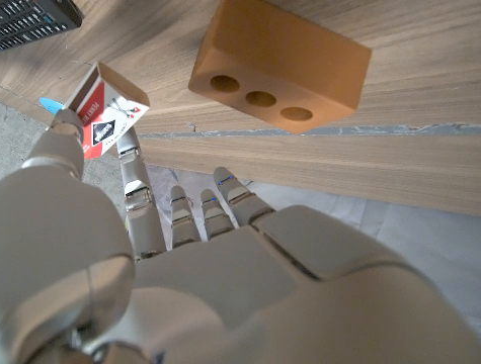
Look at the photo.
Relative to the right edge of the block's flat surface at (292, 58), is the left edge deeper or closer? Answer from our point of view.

Closer

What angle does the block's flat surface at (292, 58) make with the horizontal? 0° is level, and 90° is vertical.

87°

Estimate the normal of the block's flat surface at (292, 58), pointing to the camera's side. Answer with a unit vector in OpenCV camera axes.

(0.44, -0.01, -0.90)

